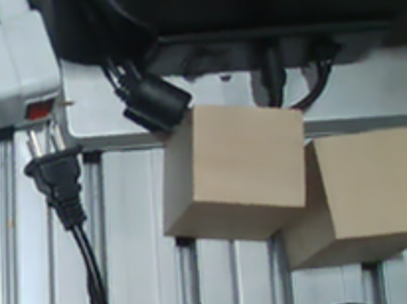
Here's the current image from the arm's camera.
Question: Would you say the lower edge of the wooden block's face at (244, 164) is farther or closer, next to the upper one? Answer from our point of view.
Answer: Closer

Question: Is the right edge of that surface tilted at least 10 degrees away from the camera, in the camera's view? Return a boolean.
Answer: True

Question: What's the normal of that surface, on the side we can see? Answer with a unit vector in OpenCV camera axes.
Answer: [0.26, -0.38, -0.89]

